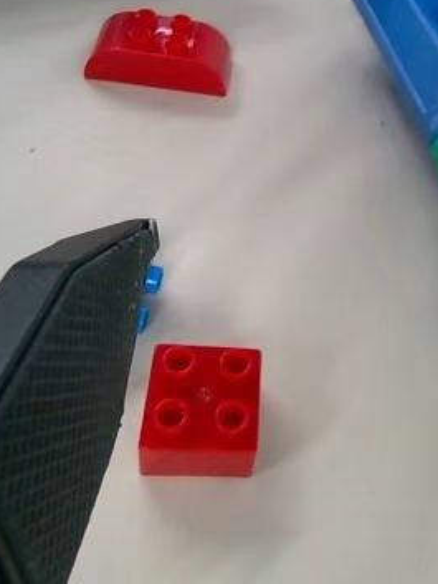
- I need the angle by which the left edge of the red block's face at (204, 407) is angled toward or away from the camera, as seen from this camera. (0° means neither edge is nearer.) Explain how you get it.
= Normal (right, down, forward): (0.09, -0.49, -0.86)
Result: 4° toward
